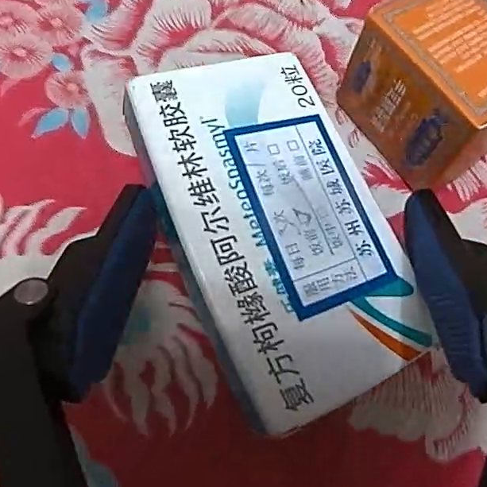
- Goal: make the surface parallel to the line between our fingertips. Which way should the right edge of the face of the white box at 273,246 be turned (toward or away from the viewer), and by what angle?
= Turn it toward the viewer by 17 degrees.
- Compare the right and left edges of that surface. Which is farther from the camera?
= Right.
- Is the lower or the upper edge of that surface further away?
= Upper.
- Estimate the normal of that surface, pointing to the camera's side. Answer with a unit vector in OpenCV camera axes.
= [0.23, -0.28, -0.93]
